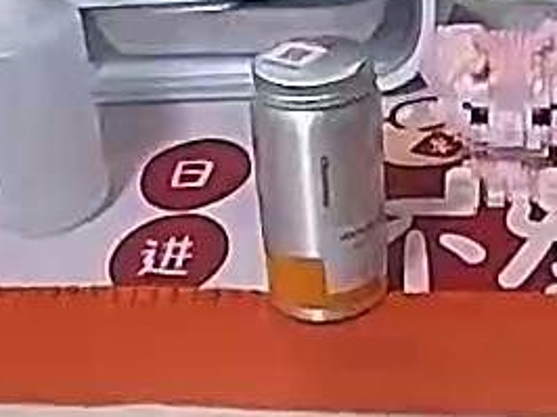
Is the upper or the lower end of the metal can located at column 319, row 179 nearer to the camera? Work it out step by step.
Ends: upper column 312, row 37; lower column 327, row 322
Axis, lower to upper (right, down, forward): (-0.07, -0.88, -0.46)
Result: Upper
